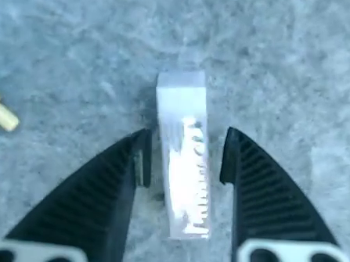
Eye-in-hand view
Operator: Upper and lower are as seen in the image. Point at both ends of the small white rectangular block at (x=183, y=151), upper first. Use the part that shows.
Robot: (x=176, y=72) and (x=191, y=239)
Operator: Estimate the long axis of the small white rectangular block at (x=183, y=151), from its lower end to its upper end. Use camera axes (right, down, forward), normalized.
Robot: (-0.09, -0.88, -0.47)
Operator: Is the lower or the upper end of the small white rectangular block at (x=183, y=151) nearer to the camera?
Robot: The upper end
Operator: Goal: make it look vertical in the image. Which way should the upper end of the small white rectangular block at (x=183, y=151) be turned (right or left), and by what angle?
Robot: Turn it 5° right
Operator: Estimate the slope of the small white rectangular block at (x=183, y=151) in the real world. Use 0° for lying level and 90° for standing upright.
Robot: 3°
